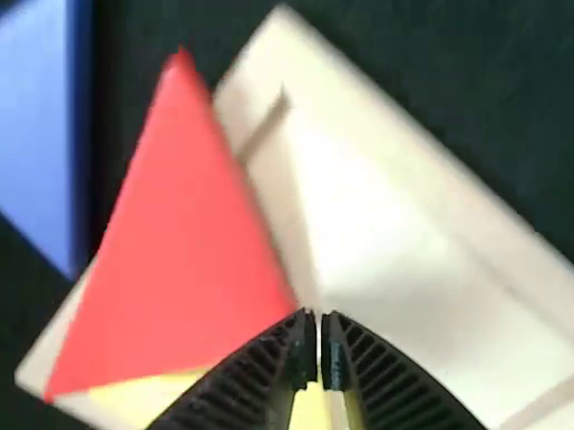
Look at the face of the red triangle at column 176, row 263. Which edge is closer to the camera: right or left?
right
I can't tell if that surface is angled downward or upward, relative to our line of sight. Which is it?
down
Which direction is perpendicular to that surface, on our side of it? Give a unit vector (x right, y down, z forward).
[-0.10, 0.43, -0.90]
